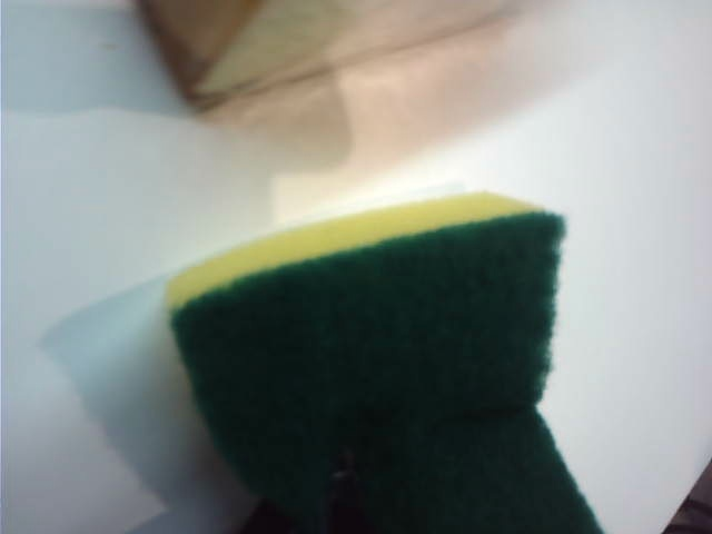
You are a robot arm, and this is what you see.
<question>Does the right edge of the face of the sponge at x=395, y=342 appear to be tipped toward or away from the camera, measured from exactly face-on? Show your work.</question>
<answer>Normal (right, down, forward): [0.34, 0.11, -0.93]
Result: Away from the camera.</answer>
